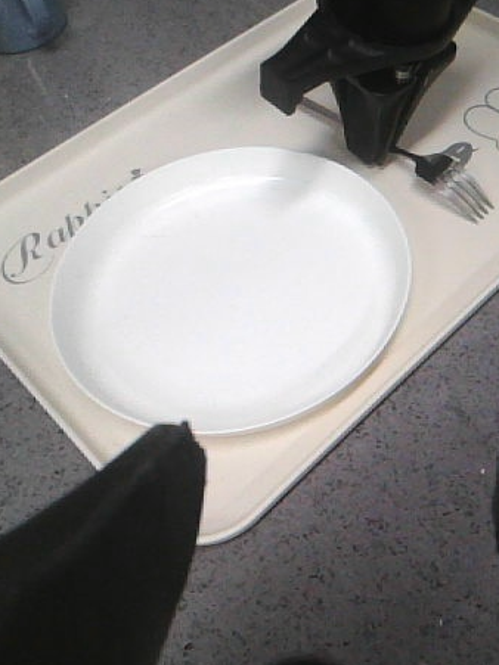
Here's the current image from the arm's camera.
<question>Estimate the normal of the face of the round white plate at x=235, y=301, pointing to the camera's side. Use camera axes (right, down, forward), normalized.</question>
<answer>(-0.20, -0.54, -0.82)</answer>
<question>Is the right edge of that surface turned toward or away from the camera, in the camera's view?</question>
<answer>toward the camera</answer>
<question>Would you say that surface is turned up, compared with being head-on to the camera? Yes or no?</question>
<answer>yes</answer>
